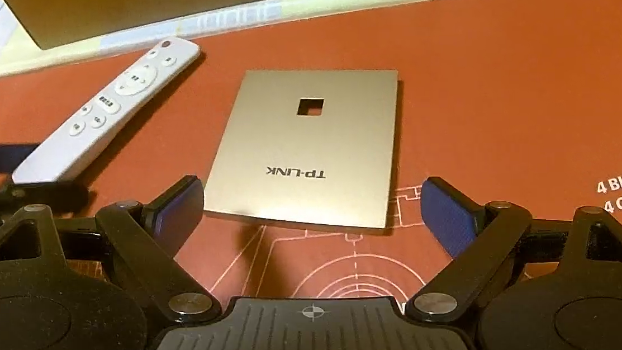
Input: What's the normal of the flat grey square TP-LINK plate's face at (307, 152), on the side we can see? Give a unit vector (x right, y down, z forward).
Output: x=-0.19, y=-0.46, z=-0.87
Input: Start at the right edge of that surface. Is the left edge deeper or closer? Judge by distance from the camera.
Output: Deeper
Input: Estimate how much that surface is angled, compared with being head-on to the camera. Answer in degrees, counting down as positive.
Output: -31
